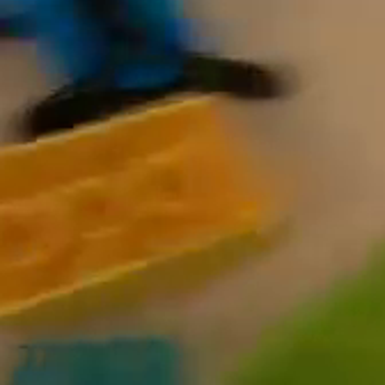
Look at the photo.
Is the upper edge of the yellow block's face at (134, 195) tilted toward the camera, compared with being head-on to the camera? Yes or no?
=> no
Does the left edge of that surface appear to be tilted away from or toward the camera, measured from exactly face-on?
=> away from the camera
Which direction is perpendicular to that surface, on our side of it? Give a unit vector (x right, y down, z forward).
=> x=-0.16, y=-0.37, z=-0.91
